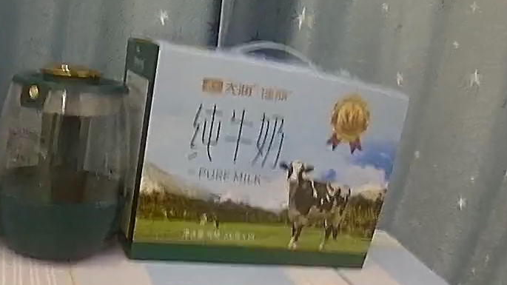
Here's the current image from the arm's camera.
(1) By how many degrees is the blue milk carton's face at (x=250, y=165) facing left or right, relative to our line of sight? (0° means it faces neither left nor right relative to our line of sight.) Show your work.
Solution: Normal (right, down, forward): (0.40, 0.23, -0.89)
Result: 24 deg right
